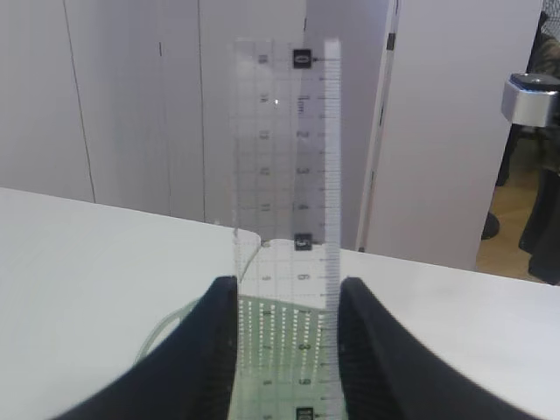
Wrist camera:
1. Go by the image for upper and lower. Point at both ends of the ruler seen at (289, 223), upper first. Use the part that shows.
(287, 39) and (291, 419)
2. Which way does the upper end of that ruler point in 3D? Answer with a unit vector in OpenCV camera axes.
(-0.01, -0.99, -0.15)
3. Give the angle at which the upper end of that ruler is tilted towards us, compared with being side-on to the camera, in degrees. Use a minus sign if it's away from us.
13
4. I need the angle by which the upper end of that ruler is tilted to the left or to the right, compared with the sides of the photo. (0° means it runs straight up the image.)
0°.
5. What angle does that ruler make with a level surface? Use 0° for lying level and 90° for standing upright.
74°.
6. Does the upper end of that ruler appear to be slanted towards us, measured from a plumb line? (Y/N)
N
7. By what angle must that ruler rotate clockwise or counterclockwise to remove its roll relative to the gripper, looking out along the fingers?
Turn it 1° CW.
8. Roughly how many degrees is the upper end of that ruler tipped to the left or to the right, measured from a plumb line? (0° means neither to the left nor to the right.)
3° left.
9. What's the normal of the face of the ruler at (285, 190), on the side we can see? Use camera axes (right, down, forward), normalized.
(0.04, 0.15, -0.99)
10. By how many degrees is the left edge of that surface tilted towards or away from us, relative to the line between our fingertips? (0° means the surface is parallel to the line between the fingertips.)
3° towards.
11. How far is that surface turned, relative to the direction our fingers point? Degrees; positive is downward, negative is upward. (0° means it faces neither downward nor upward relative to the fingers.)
-14
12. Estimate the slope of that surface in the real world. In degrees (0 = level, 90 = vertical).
74°.
